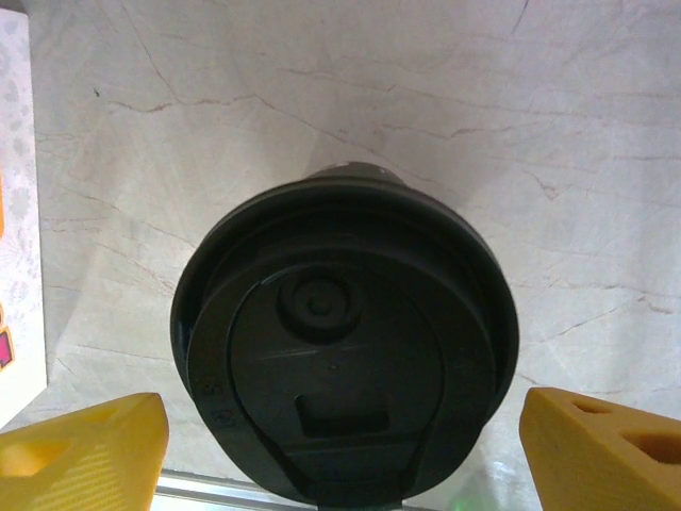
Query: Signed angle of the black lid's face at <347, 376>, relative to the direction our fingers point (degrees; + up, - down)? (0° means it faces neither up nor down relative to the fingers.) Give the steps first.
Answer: Normal (right, down, forward): [-0.05, 0.38, -0.92]
Fingers: [-0.01, -0.44, 0.90]
Result: 3
